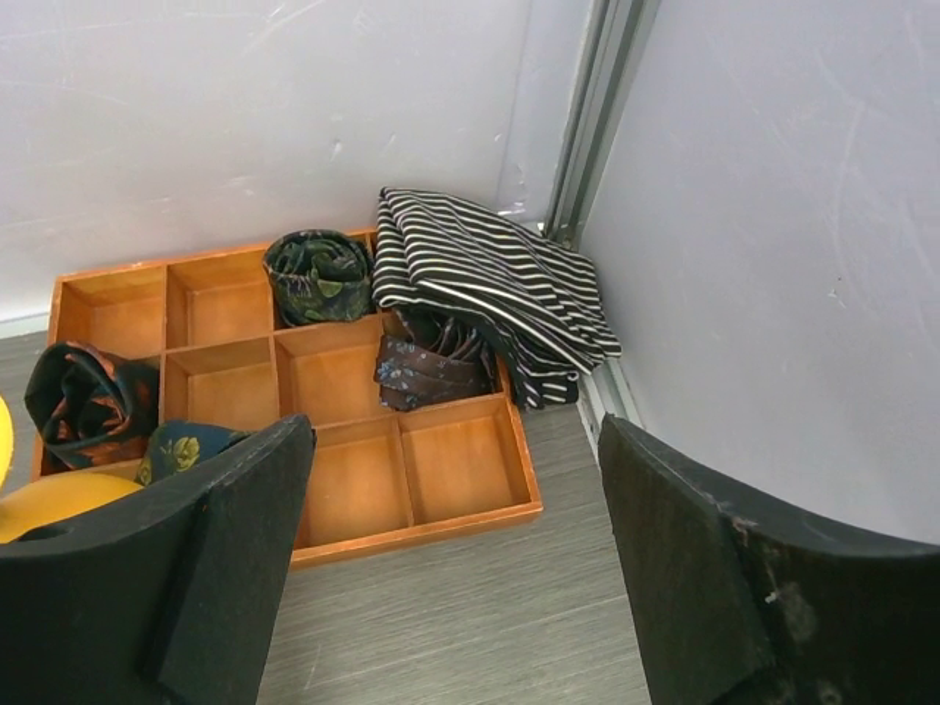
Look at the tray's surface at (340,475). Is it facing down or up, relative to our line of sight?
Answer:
Up
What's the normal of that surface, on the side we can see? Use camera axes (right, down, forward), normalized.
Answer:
x=0.03, y=-0.44, z=-0.90
